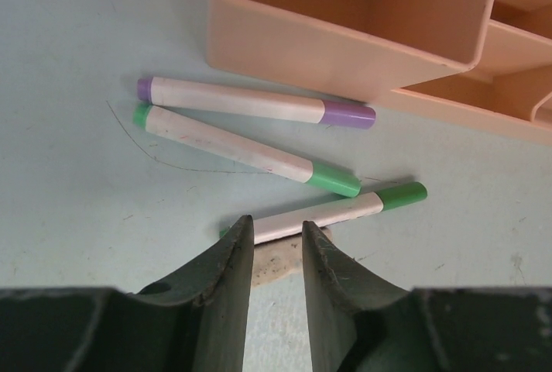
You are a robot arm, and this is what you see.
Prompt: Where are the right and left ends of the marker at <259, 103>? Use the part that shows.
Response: <375, 119> and <137, 88>

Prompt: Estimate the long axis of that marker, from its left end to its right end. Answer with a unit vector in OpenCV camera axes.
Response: x=0.97, y=0.07, z=0.21

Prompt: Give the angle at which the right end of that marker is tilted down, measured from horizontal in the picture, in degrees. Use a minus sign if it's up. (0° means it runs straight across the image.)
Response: 7

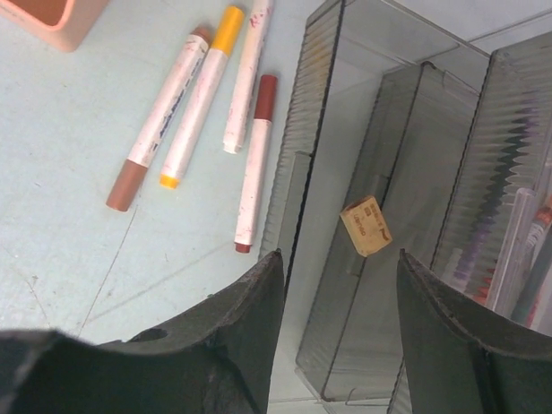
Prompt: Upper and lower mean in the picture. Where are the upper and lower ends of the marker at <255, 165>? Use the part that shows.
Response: <269, 75> and <241, 252>

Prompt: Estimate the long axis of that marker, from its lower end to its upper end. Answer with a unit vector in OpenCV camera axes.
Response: x=0.16, y=-0.98, z=-0.09

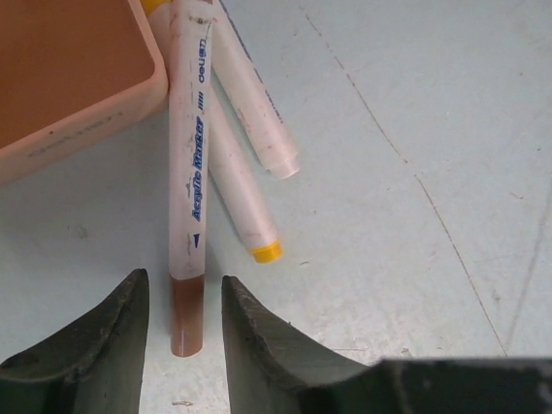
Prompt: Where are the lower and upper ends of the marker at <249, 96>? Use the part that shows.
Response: <287, 177> and <208, 6>

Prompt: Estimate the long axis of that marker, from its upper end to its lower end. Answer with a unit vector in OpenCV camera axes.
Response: x=0.41, y=0.90, z=0.11

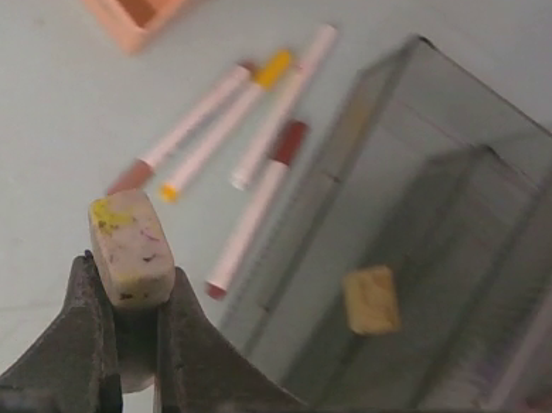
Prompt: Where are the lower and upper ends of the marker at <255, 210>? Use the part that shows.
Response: <211, 297> and <300, 122>

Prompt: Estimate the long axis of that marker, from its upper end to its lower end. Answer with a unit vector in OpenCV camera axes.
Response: x=-0.43, y=0.87, z=-0.22

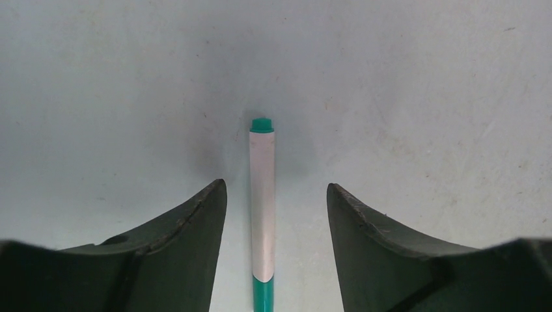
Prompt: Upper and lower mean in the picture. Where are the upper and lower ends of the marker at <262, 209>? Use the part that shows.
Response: <261, 118> and <263, 311>

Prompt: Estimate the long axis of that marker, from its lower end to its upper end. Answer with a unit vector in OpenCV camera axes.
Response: x=0.00, y=-0.98, z=-0.18

